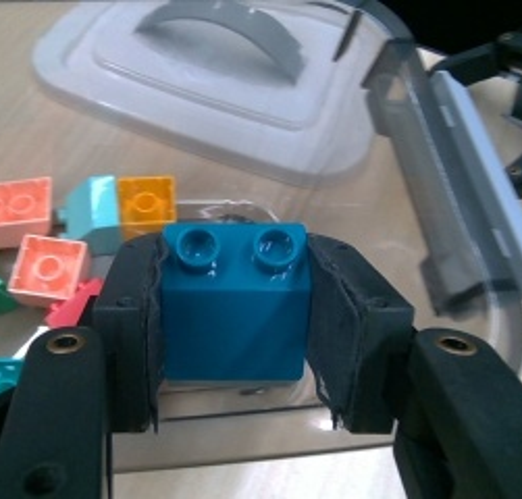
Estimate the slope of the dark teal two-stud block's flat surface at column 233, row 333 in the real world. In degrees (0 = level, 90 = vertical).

42 degrees

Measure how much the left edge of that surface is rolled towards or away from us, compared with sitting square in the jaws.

0 degrees

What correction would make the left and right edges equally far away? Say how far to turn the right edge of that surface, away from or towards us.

turn it towards us by 5 degrees

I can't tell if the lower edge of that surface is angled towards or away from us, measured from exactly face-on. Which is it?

away from us

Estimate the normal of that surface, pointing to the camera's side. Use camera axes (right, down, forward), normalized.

(0.14, 0.27, -0.95)

